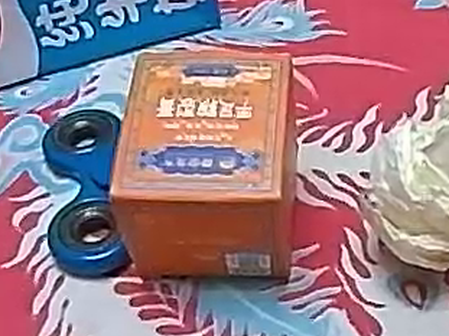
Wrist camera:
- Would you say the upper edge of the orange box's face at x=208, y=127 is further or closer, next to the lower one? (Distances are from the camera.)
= further
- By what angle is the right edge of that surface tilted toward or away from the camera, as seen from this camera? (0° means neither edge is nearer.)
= toward by 8°
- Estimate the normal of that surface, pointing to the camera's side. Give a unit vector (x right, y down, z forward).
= x=-0.10, y=-0.51, z=-0.86
